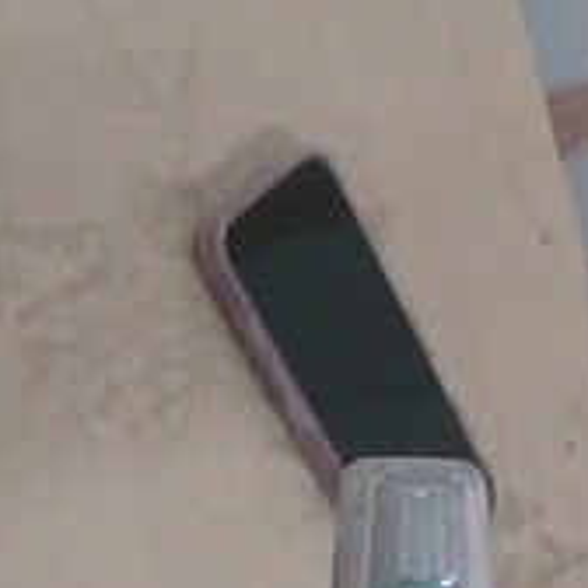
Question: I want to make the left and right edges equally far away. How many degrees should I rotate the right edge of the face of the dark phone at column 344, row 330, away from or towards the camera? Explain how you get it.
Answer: Normal (right, down, forward): (0.75, -0.23, -0.62)
Result: turn it towards the camera by 52°

